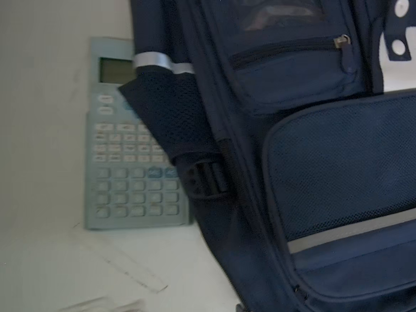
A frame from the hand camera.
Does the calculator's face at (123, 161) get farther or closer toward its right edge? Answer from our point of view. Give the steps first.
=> Normal (right, down, forward): x=-0.25, y=-0.29, z=-0.92
Result: closer
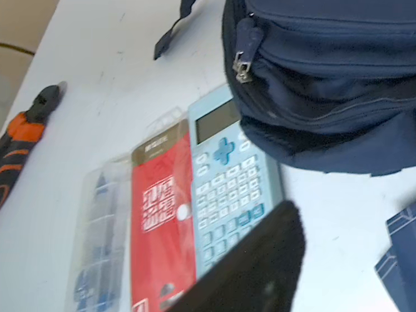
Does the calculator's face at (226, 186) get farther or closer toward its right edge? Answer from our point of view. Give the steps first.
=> Normal (right, down, forward): x=-0.75, y=-0.11, z=-0.65
Result: closer
